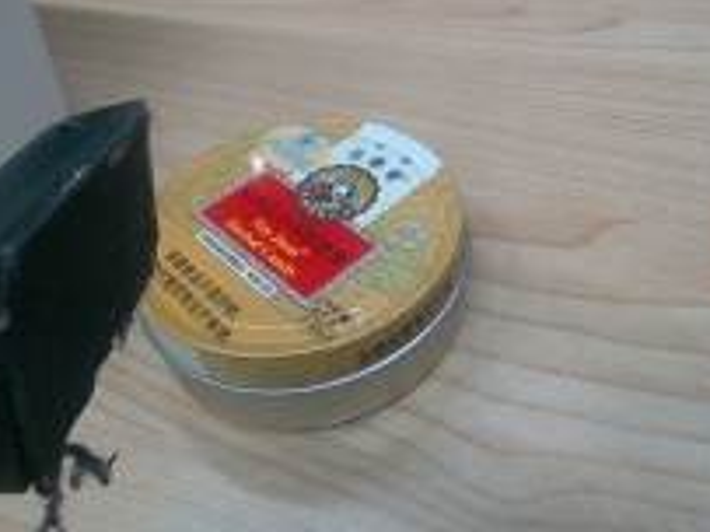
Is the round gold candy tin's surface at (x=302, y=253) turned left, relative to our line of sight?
Yes

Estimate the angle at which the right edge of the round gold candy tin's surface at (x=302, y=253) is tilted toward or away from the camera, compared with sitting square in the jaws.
Toward by 6°

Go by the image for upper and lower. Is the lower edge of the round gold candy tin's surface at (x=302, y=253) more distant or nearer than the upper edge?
Nearer

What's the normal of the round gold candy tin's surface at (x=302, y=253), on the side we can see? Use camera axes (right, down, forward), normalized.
(-0.11, -0.68, -0.73)

